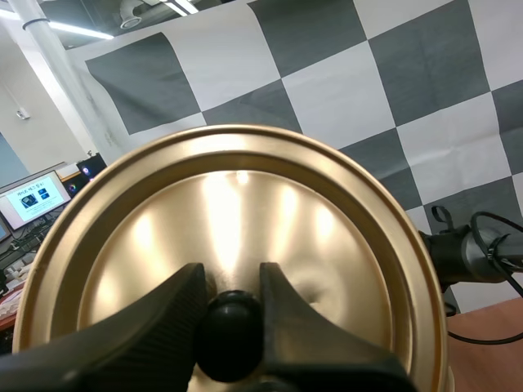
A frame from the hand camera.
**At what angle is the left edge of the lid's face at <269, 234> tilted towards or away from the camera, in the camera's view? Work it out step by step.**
Normal (right, down, forward): x=0.00, y=-0.18, z=-0.98
Result: 1 degree towards

